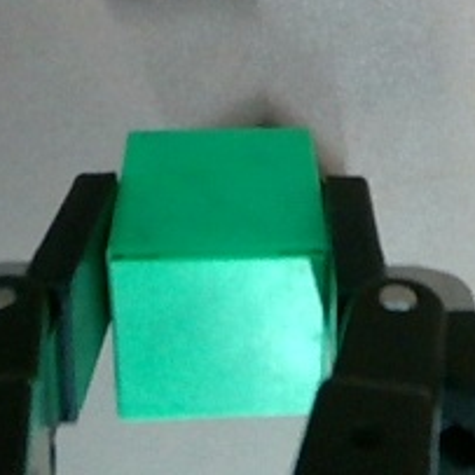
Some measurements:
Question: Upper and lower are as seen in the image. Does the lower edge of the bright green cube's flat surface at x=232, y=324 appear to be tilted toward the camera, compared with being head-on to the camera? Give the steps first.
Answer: Normal (right, down, forward): x=-0.02, y=0.59, z=-0.81
Result: No.

